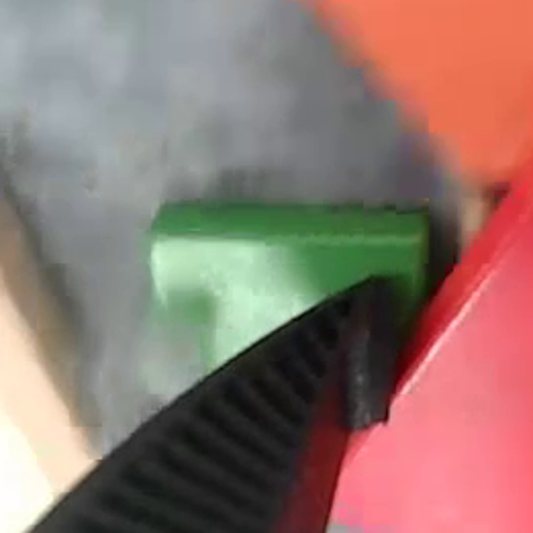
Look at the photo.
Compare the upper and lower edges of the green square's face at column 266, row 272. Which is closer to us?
Upper
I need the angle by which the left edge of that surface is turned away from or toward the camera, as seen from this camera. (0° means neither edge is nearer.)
Away by 15°
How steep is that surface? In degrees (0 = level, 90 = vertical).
1°
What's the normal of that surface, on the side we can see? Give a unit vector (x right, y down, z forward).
(-0.21, 0.55, -0.81)
